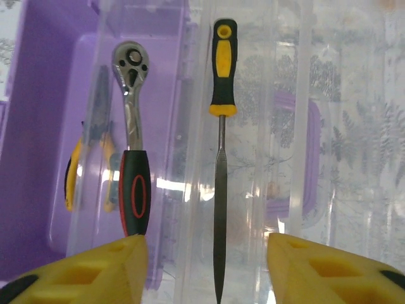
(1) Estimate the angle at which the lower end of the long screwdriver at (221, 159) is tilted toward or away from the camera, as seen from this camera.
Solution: Toward by 1 deg.
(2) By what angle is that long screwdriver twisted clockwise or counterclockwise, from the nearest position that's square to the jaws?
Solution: Clockwise by 3 deg.
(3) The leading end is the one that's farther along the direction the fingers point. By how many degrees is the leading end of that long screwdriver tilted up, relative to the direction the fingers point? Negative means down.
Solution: 63
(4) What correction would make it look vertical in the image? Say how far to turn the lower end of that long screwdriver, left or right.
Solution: Turn it right by 1 deg.
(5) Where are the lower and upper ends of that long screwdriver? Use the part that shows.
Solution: (218, 303) and (224, 19)
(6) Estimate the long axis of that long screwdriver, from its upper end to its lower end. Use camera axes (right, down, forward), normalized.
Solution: x=-0.02, y=1.00, z=-0.04
